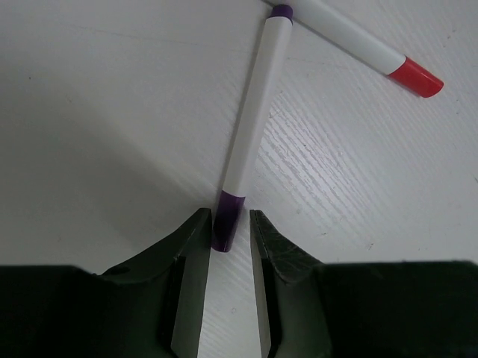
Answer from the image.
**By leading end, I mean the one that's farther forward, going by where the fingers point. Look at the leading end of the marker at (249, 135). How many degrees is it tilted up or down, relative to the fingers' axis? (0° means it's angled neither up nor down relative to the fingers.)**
45° up

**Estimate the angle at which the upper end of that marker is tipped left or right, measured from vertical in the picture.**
15° right

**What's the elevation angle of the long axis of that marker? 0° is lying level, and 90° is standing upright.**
1°

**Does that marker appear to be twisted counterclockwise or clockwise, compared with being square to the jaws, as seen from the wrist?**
clockwise

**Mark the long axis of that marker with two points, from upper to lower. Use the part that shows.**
(285, 4) and (218, 250)

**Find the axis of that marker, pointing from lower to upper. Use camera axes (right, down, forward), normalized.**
x=0.26, y=-0.96, z=-0.09

